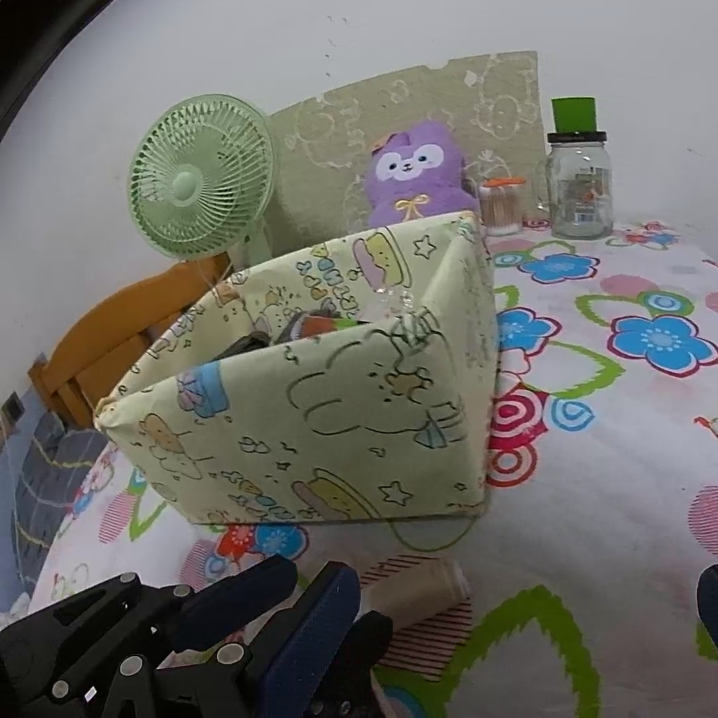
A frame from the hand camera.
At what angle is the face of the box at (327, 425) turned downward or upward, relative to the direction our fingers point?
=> 31 degrees down
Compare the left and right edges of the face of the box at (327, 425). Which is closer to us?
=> right
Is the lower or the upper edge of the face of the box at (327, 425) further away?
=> lower
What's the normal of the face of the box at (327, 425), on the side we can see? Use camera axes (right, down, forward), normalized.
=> x=-0.25, y=0.54, z=-0.80
